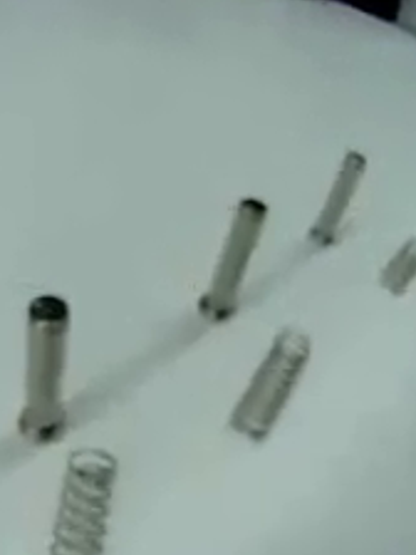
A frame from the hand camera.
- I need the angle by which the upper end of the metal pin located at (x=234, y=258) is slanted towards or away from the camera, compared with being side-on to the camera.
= 35 deg towards
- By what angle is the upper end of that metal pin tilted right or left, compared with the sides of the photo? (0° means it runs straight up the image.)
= 20 deg right
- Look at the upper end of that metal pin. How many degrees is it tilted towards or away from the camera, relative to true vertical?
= 0 deg
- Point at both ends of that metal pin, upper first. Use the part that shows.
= (x=255, y=199) and (x=213, y=318)
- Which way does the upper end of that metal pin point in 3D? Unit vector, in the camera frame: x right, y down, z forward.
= (0.25, -0.75, -0.61)
